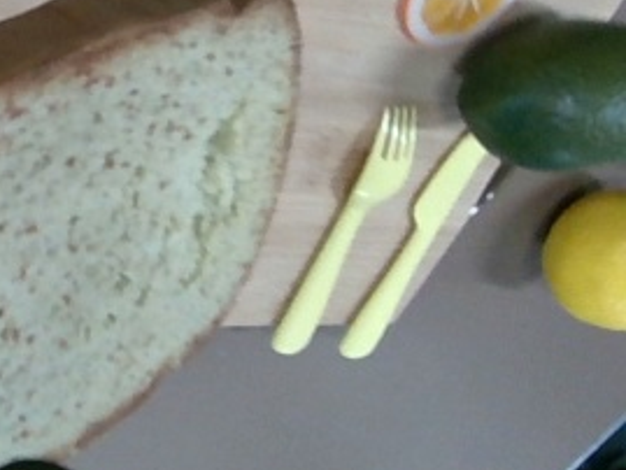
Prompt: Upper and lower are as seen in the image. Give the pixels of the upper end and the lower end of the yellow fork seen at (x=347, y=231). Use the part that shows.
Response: (x=416, y=108) and (x=279, y=352)

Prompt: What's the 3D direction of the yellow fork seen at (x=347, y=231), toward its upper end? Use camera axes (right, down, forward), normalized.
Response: (0.38, -0.74, -0.56)

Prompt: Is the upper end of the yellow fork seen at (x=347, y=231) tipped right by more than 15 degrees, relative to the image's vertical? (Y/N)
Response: Y

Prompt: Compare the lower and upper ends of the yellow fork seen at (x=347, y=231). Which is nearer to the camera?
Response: The upper end.

